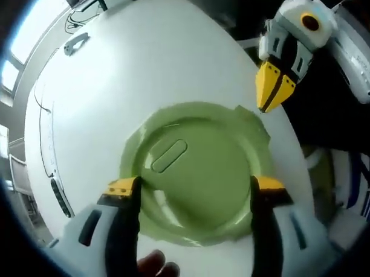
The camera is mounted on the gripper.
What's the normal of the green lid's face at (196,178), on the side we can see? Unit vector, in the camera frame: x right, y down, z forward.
(-0.09, -0.11, -0.99)

